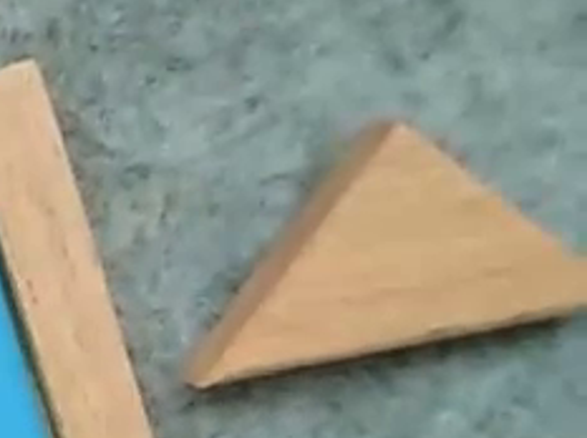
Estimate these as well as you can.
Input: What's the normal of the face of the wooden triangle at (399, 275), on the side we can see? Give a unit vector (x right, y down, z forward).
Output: (0.40, 0.04, -0.92)
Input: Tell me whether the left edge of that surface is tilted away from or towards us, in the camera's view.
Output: towards us
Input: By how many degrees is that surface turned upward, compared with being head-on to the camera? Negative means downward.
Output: -6
